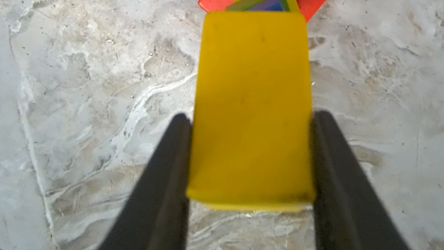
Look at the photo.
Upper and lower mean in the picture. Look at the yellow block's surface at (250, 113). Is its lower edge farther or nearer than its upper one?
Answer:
Nearer
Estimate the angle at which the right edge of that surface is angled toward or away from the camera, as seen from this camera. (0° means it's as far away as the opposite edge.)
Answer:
0°
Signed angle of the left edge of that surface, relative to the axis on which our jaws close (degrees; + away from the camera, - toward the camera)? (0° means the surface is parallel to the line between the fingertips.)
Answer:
1
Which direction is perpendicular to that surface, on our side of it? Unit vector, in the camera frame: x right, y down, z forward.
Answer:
x=-0.07, y=-0.20, z=-0.98
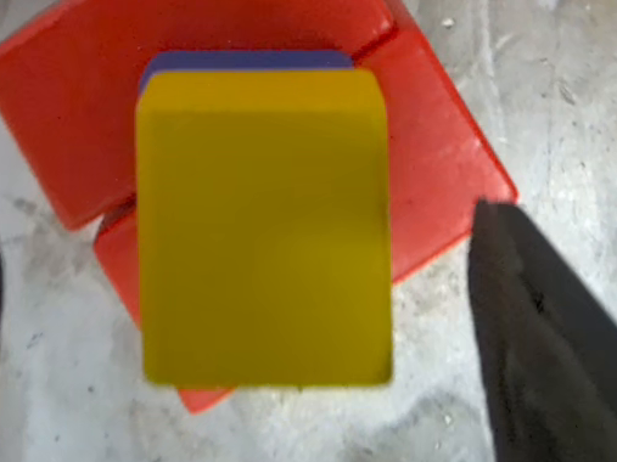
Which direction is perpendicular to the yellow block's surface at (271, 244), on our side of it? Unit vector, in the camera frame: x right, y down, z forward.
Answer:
x=0.02, y=0.43, z=-0.90
